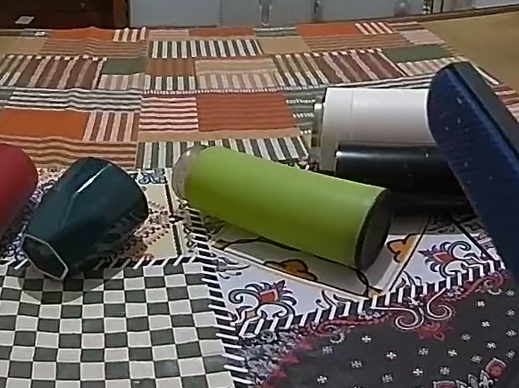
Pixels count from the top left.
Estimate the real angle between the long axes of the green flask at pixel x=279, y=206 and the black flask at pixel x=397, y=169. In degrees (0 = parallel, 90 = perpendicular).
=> 25 degrees
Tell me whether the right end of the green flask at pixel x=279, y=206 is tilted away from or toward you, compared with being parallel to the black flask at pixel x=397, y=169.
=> toward
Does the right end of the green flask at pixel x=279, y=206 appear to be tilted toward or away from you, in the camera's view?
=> toward
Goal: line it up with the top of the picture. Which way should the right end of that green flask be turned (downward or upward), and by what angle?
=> turn it 21 degrees up
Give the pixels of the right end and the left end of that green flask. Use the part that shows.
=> x=385, y=242 and x=176, y=162
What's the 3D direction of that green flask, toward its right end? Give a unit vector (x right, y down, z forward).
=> [0.81, 0.35, -0.47]
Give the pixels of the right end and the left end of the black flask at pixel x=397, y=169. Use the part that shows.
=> x=462, y=179 and x=332, y=158
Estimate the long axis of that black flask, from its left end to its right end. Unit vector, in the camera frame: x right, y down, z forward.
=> [0.96, 0.26, -0.09]
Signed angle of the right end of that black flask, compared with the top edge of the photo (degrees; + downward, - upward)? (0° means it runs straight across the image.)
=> 9
